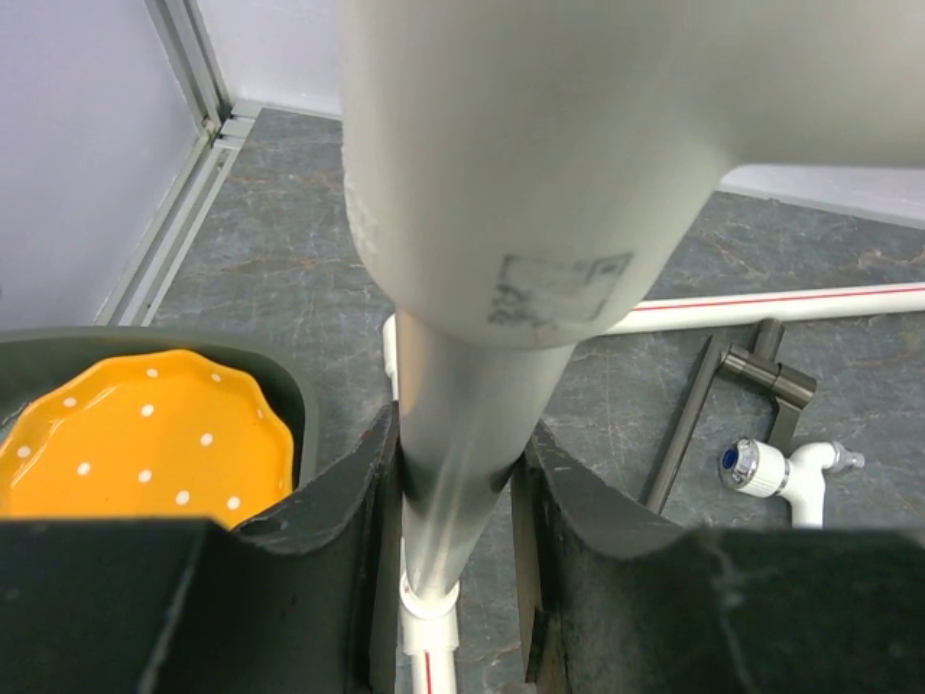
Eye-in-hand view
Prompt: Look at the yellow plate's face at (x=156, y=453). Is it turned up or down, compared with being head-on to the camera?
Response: Up

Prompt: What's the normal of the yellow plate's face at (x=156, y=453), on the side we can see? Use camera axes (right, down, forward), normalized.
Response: [0.00, -0.38, -0.93]

